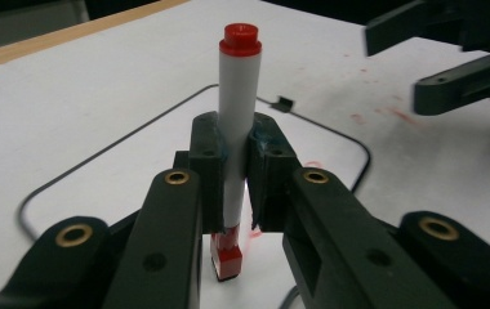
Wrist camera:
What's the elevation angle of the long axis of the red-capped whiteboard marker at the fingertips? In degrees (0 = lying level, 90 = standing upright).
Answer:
75°
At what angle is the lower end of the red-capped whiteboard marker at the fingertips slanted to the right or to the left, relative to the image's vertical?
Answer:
to the left by 4°
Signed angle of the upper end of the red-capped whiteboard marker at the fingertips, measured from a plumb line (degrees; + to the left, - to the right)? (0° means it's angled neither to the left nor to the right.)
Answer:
1
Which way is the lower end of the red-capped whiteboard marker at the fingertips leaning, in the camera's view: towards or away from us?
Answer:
away from us
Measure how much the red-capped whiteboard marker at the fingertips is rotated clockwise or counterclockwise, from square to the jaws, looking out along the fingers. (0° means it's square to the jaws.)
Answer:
clockwise by 2°
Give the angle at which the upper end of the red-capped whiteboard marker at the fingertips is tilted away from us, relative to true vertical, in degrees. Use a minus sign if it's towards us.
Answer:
15
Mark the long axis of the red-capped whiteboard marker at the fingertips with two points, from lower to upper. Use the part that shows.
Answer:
(225, 280) and (244, 23)
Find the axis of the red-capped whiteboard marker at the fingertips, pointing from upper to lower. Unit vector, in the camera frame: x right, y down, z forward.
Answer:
[-0.08, 0.88, 0.47]
